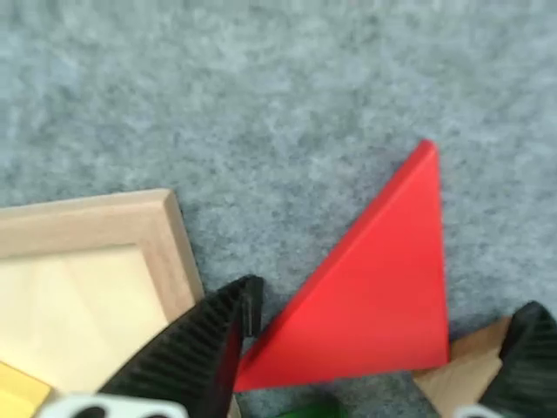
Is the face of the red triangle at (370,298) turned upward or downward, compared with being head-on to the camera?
downward
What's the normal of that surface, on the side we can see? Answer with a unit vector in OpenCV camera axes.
[-0.05, 0.42, -0.90]
